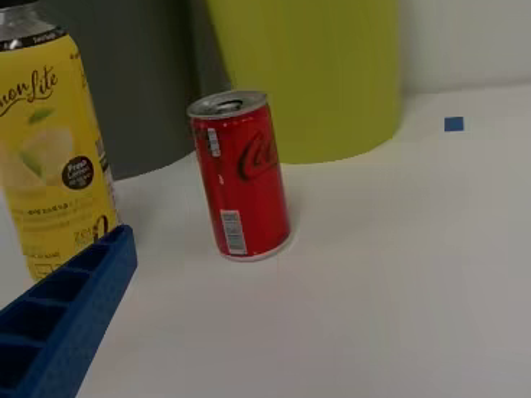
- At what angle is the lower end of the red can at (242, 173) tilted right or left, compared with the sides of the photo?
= 11 deg right.
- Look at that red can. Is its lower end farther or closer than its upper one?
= Farther.
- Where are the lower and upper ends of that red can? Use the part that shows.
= (259, 257) and (226, 91)
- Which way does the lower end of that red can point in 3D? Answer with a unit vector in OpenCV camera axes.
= [0.18, 0.88, 0.44]
